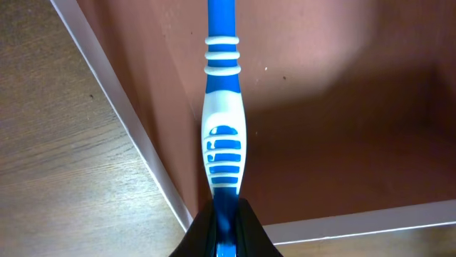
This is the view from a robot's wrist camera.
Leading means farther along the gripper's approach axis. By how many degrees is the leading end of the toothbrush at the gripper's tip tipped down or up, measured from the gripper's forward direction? Up by 74°.
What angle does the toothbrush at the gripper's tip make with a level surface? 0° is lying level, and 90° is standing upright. 21°.
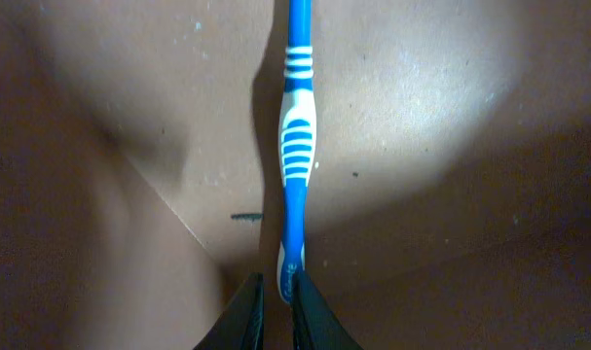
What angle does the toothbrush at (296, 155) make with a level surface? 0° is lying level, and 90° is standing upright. 9°.
